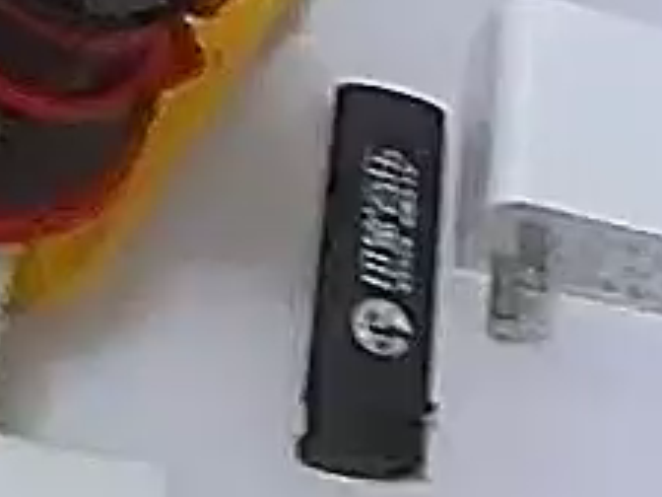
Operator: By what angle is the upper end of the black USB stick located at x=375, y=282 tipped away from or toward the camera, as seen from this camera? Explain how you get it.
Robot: Ends: upper x=390, y=85; lower x=360, y=477
Axis, lower to upper (right, down, forward): [0.07, -0.87, 0.50]
Result: away by 29 degrees
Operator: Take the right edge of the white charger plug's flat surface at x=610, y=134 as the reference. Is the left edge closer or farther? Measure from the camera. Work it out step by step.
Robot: Normal (right, down, forward): [0.35, -0.42, -0.84]
Result: closer
